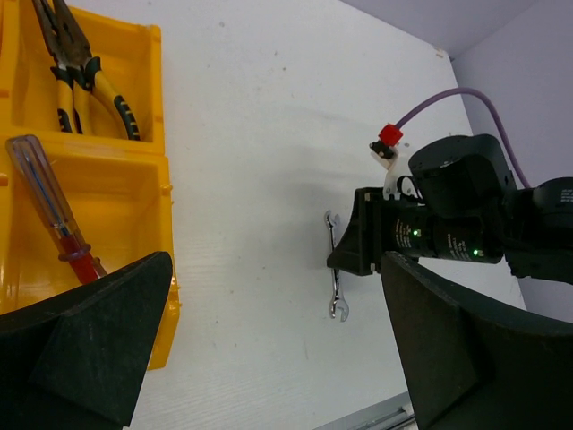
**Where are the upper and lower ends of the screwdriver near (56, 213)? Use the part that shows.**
(18, 136) and (90, 282)

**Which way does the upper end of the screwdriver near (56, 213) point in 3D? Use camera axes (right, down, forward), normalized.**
x=-0.17, y=-0.90, z=-0.41

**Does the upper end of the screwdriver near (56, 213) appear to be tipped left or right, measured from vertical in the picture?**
Left

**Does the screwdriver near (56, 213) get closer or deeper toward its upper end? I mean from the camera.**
Closer

